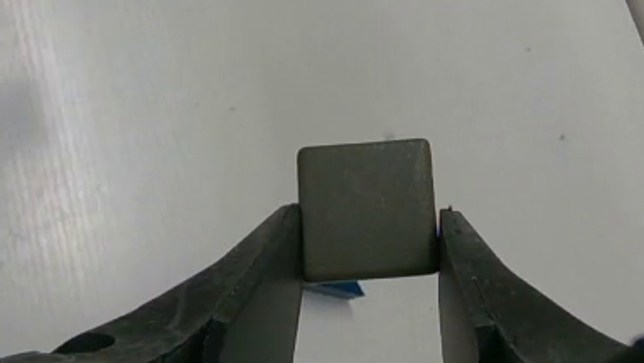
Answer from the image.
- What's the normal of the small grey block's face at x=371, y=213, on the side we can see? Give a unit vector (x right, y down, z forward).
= x=-0.10, y=-0.19, z=-0.98
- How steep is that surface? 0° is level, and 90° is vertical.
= 27°
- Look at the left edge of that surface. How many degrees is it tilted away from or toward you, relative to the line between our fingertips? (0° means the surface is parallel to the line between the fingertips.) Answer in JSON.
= {"direction": "toward", "degrees": 1}
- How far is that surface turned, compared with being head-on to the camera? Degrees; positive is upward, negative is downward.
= 8
